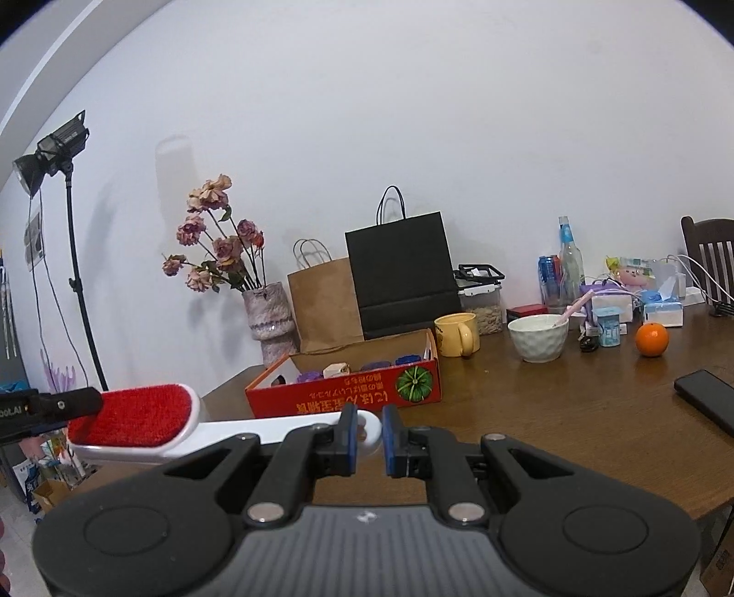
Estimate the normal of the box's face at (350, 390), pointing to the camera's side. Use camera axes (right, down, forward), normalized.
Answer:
[-0.11, 0.14, -0.98]
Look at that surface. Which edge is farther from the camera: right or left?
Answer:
Left
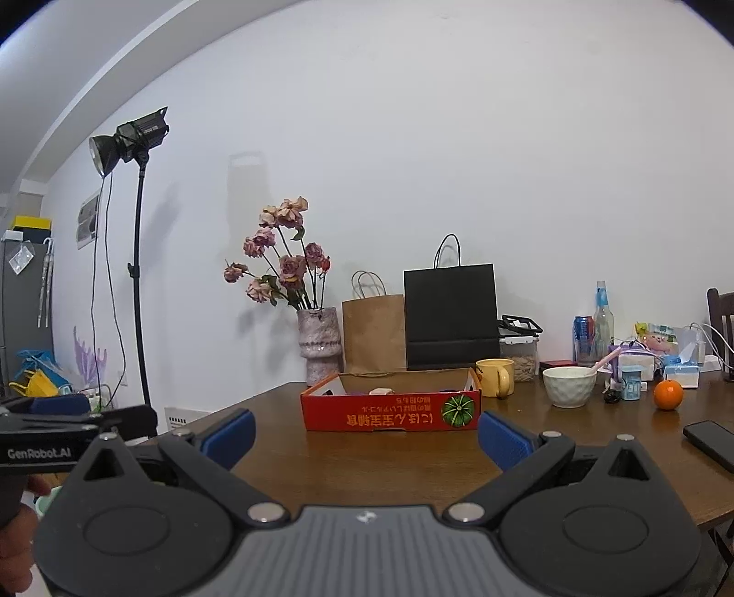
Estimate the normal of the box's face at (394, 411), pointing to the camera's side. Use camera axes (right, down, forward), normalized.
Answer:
[-0.21, 0.01, -0.98]
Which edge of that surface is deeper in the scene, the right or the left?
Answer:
Left
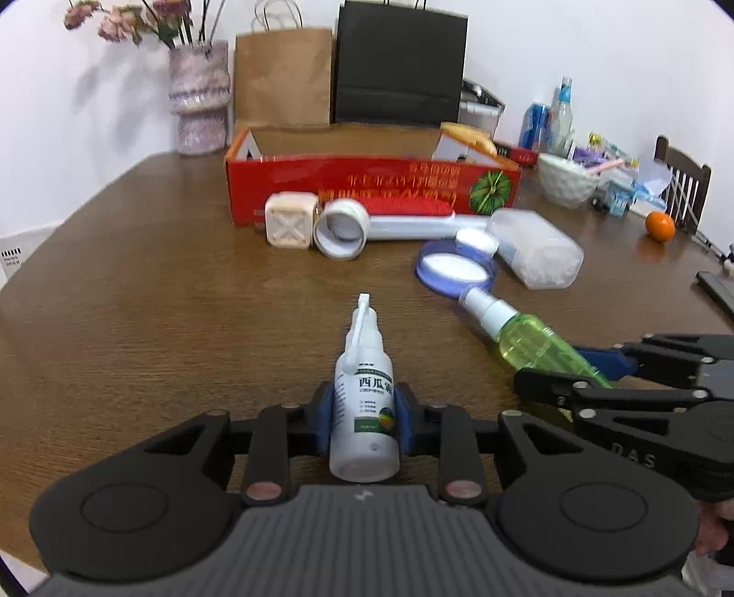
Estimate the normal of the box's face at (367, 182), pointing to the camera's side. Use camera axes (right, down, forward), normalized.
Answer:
[0.24, 0.63, -0.74]
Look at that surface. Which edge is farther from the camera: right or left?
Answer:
Right
